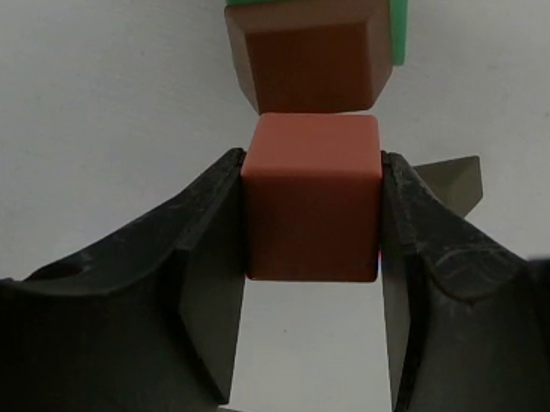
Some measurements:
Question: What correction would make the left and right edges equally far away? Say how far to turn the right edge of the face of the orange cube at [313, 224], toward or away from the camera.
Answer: Turn it 3 degrees away from the camera.

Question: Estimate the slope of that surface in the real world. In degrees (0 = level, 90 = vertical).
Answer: 10 degrees.

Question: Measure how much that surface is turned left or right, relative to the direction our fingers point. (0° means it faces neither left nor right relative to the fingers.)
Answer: 0 degrees.

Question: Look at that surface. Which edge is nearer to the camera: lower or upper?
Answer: Upper.

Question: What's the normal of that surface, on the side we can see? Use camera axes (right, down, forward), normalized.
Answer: [-0.10, 0.53, -0.84]

